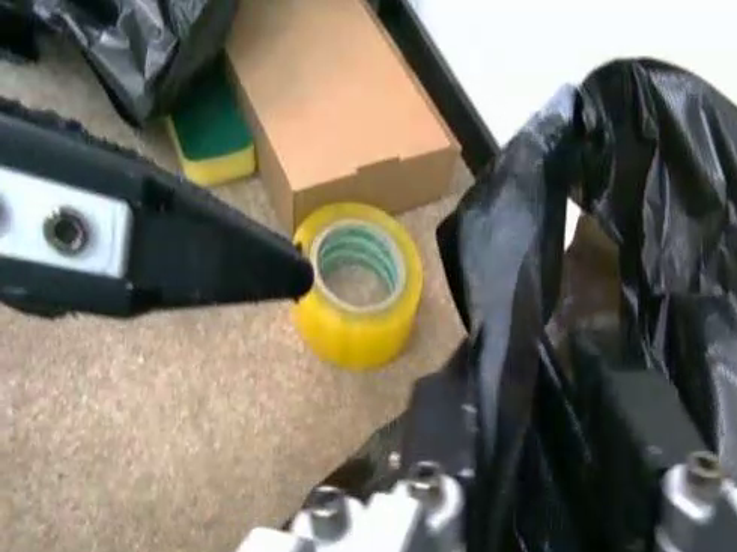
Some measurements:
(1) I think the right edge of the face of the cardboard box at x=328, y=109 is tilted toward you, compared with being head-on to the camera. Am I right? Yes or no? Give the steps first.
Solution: Normal (right, down, forward): (0.16, -0.63, -0.76)
Result: No.
